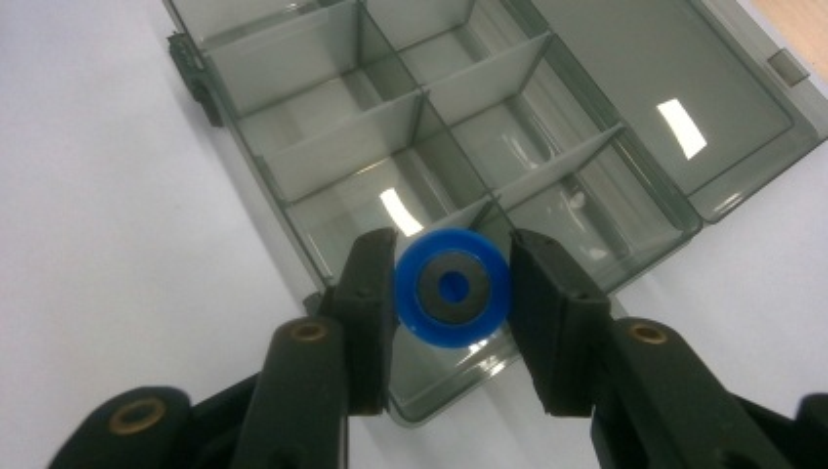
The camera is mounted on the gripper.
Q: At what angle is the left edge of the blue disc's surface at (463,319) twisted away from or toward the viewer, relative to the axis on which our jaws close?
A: 5 degrees away
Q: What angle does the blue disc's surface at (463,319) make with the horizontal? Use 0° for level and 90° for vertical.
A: 16 degrees
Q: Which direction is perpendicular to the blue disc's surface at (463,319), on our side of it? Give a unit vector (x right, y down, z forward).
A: (-0.07, -0.08, -0.99)
